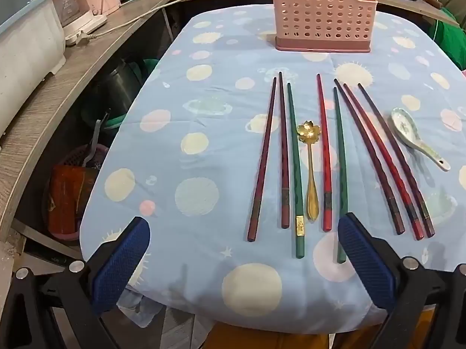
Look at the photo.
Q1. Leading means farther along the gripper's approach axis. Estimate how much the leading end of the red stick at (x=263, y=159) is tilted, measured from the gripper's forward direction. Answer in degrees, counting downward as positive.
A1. -39

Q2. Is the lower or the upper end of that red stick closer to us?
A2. lower

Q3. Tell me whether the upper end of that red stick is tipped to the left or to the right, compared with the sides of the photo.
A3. right

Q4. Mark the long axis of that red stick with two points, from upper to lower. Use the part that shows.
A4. (x=275, y=77) and (x=250, y=241)

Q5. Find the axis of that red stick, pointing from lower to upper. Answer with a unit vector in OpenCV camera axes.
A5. [0.20, -0.86, 0.47]

